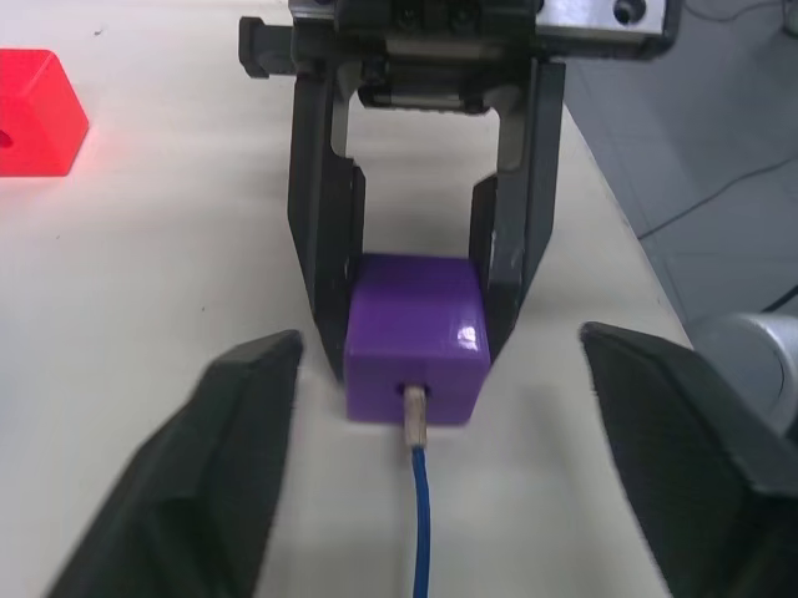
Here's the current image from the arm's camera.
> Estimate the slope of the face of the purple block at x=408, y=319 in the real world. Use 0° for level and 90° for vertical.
2 deg
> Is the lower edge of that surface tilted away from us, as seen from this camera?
no
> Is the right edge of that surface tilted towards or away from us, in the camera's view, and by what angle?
5 deg away
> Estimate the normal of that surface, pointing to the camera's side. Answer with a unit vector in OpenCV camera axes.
(0.06, -0.63, -0.77)
